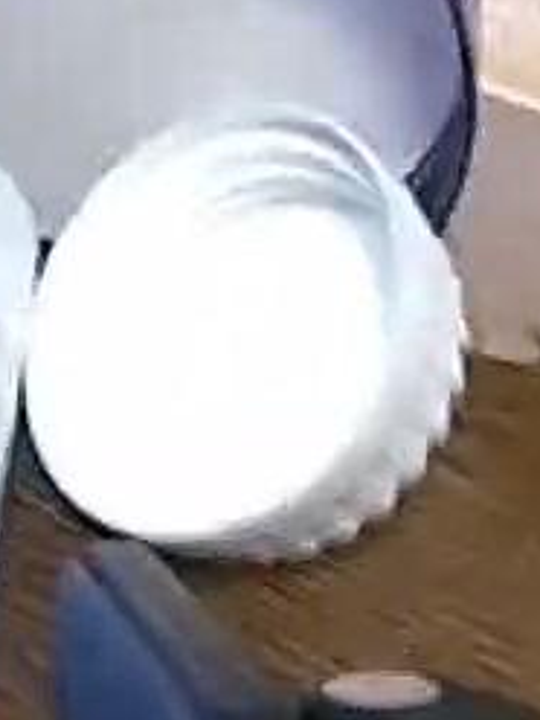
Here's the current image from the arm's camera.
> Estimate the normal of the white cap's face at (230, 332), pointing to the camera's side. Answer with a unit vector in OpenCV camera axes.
x=-0.11, y=-0.26, z=-0.96
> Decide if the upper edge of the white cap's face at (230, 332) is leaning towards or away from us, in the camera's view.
Away.
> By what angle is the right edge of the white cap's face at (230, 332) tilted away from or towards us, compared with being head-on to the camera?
8 degrees towards.
